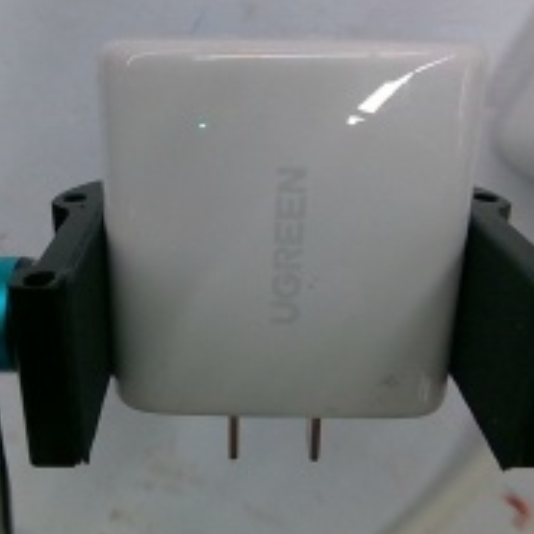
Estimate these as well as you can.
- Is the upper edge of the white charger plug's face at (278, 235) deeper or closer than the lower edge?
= Closer
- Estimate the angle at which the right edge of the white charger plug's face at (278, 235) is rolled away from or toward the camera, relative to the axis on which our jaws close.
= Toward by 3°
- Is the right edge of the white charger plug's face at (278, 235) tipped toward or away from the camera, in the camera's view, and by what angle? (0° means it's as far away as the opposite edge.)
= Away by 3°
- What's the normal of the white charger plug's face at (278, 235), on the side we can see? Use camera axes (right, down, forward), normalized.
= [0.03, 0.34, -0.94]
